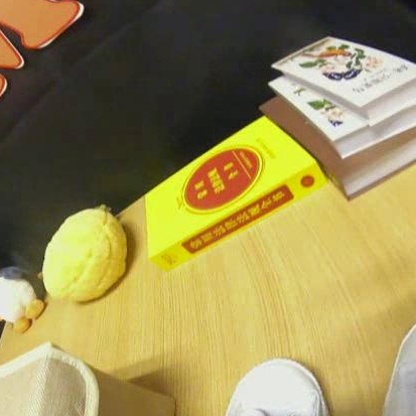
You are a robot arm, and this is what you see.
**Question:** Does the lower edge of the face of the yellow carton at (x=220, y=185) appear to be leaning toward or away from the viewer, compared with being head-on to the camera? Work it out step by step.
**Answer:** Normal (right, down, forward): x=-0.55, y=-0.63, z=-0.55
Result: toward the viewer

